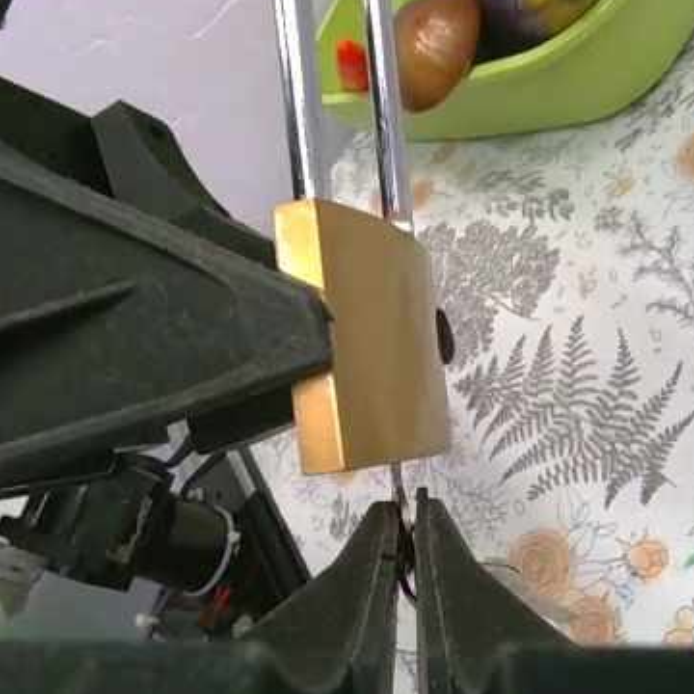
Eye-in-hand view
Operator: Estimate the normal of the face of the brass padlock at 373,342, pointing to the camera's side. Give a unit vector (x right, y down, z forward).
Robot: x=0.80, y=-0.08, z=-0.59
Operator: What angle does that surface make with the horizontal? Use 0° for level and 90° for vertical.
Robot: 77 degrees
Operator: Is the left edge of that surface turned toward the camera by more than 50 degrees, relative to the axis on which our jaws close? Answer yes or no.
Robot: Yes
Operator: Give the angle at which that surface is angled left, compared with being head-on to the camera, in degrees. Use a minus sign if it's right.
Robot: -56
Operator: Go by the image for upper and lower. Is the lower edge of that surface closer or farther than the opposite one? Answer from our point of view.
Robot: Closer
